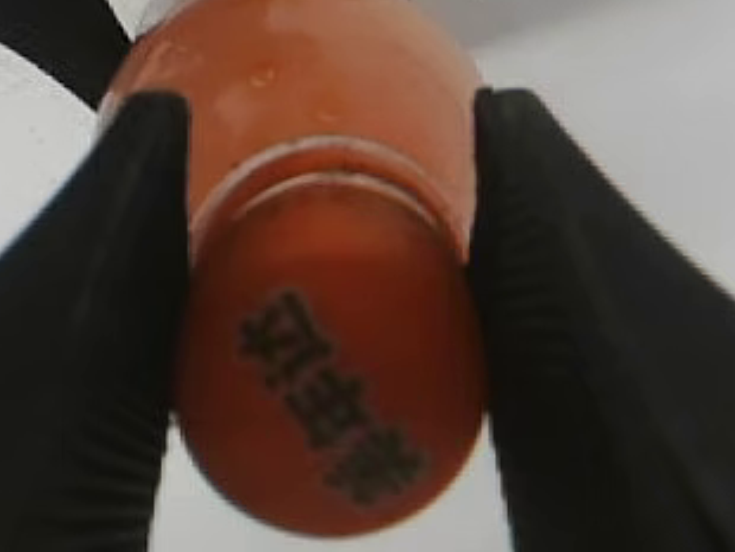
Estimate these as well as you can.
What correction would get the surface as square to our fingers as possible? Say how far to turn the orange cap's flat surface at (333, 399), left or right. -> 0 degrees.
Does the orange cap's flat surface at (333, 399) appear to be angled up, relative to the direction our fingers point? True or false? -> True.
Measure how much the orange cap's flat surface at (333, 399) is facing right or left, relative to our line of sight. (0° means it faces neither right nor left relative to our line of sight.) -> 1 degree right.
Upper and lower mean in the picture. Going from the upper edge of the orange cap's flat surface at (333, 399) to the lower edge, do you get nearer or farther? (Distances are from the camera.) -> Farther.
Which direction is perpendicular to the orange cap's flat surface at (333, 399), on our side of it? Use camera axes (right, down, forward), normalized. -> x=0.05, y=0.21, z=-0.98
